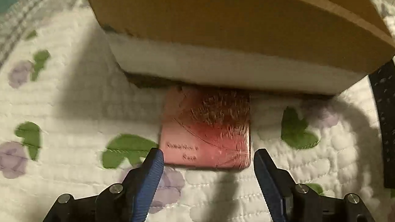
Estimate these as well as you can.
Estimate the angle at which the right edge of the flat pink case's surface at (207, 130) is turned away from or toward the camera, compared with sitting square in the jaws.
7° away from the camera
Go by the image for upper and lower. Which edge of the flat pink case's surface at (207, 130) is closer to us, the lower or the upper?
the lower edge
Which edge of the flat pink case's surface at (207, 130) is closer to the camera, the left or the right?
the left edge
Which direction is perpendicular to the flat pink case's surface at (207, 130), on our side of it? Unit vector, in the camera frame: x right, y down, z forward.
[0.09, -0.42, -0.90]
